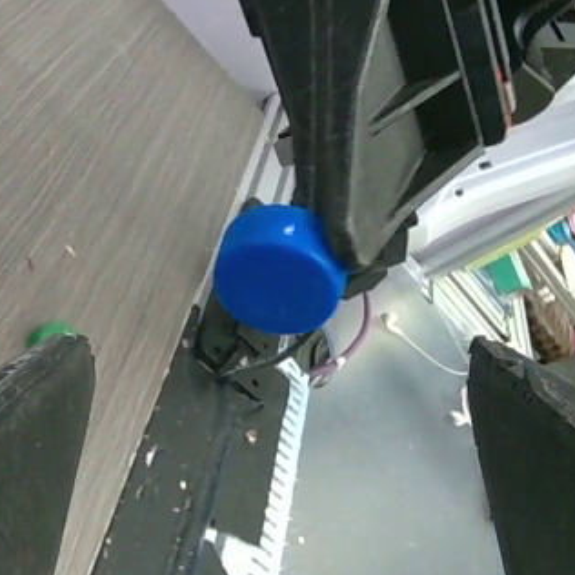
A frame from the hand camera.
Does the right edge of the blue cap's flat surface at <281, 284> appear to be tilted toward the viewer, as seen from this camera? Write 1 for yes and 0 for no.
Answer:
1
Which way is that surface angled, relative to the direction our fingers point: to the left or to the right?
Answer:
Left
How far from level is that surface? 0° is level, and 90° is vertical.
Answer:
88 degrees
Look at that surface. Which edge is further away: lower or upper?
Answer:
Lower
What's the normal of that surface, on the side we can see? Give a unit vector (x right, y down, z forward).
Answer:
x=-0.17, y=0.65, z=-0.74
